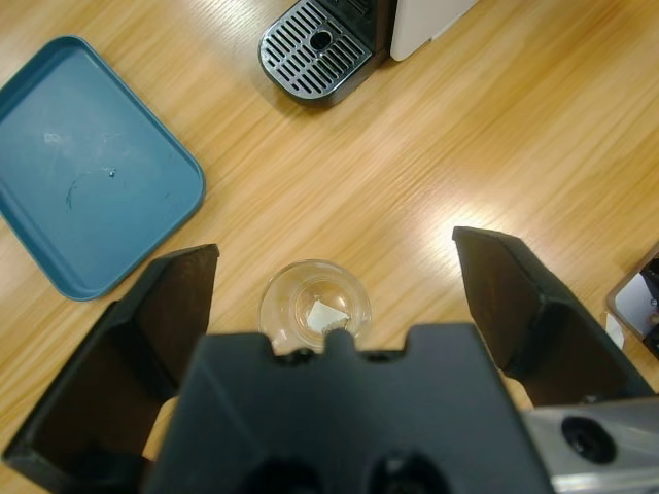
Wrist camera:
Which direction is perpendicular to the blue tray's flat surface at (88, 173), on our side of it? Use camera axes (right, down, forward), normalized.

[-0.07, -0.13, -0.99]

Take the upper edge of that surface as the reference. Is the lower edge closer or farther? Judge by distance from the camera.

Closer.

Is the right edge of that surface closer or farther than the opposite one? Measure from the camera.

Closer.

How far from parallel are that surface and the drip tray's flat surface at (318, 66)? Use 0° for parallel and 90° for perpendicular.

1°.

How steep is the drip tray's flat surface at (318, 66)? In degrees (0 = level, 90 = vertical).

2°.

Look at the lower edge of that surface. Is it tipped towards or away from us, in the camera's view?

Towards us.

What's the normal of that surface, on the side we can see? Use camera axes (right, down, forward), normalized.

[-0.07, -0.10, -0.99]

